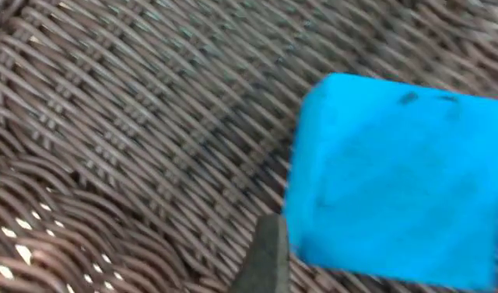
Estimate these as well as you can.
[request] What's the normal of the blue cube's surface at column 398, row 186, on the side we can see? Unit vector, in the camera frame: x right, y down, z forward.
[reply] [0.06, -0.03, -1.00]
